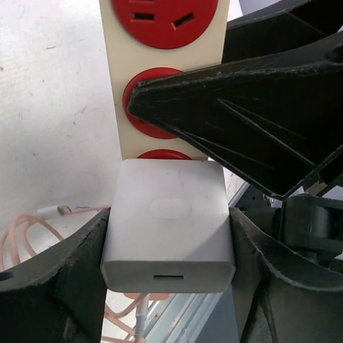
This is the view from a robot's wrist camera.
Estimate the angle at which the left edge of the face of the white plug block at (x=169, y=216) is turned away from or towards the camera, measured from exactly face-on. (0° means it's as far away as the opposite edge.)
1° towards the camera
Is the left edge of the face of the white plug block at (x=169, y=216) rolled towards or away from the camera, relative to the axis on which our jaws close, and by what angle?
3° towards the camera
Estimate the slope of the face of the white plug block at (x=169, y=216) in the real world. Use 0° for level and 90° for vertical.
55°
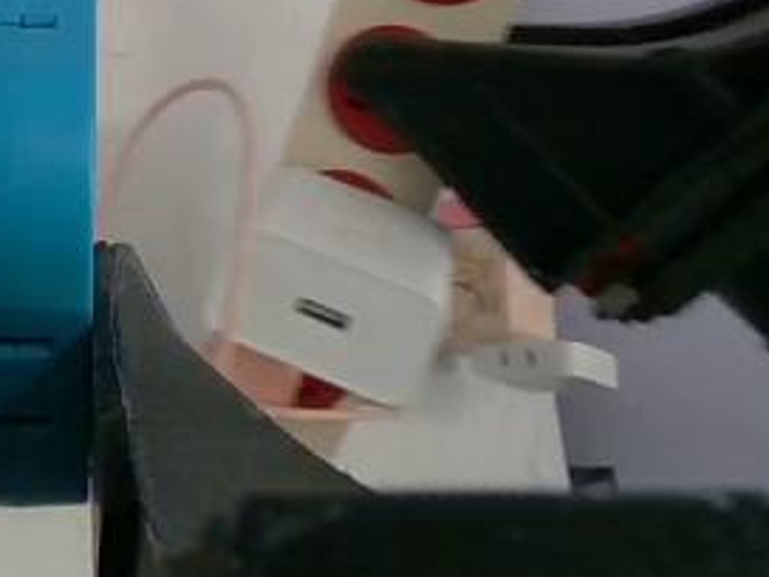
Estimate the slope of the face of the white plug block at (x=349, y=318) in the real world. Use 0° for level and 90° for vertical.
71°
